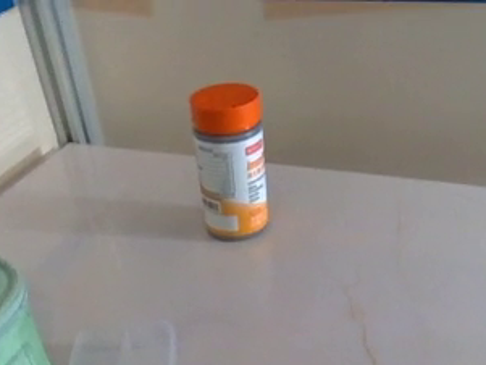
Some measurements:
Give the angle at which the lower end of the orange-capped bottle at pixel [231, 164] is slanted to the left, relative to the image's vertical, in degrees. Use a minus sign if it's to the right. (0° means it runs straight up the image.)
-8
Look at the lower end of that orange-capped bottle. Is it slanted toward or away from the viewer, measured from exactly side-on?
away
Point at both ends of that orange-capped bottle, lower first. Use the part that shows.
[241, 238] and [221, 84]
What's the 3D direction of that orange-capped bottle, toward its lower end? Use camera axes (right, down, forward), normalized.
(0.11, 0.89, 0.43)
